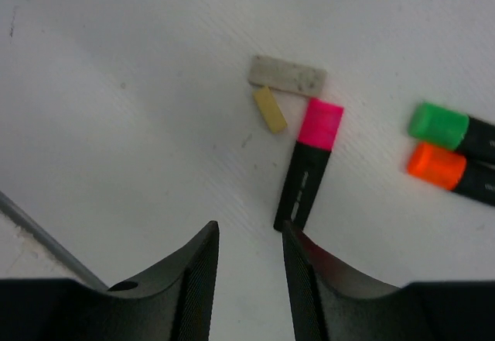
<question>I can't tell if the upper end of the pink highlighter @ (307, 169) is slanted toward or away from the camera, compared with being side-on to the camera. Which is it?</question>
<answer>toward</answer>
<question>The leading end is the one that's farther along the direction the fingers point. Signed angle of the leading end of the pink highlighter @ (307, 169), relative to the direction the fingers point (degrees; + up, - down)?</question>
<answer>56</answer>
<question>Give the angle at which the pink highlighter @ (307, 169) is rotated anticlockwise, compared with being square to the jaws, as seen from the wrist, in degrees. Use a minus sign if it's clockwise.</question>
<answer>-15</answer>
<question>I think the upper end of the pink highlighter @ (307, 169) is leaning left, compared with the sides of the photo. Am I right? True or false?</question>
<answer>false</answer>
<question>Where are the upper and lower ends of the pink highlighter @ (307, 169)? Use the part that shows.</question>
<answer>(326, 101) and (289, 234)</answer>
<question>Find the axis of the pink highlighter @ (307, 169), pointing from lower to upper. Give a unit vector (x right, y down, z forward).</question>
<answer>(0.22, -0.95, -0.23)</answer>
